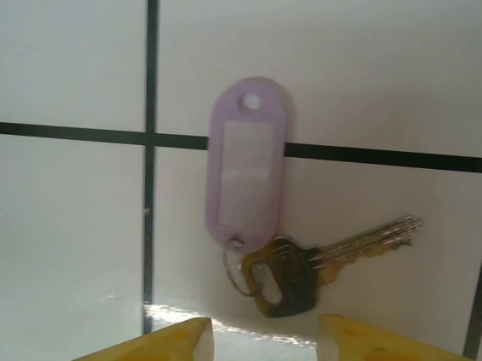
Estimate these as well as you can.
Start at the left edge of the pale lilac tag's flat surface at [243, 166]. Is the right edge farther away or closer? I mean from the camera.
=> Closer.
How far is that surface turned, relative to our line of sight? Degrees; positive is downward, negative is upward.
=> 3
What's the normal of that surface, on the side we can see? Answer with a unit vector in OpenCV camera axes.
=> [-0.24, 0.09, -0.97]
